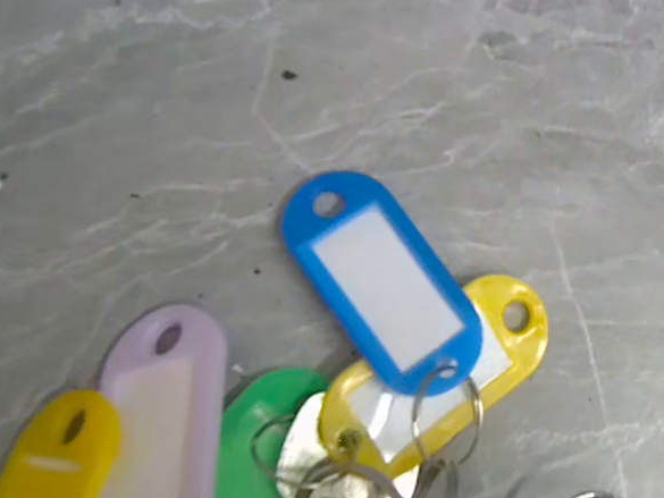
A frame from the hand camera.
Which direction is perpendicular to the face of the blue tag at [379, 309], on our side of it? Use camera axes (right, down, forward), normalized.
x=-0.14, y=-0.32, z=-0.94
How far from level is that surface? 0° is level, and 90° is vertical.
9 deg.
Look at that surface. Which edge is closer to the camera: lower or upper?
Lower.
